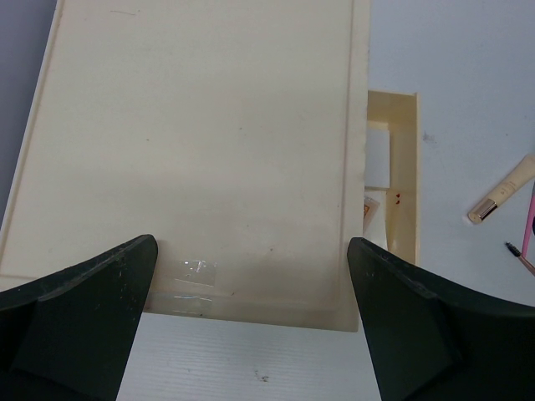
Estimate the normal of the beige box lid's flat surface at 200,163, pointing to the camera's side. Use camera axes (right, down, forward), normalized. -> x=0.03, y=-0.21, z=-0.98
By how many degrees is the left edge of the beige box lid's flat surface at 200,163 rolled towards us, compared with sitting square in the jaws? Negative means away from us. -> 1
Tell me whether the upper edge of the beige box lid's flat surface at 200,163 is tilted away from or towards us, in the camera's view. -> away
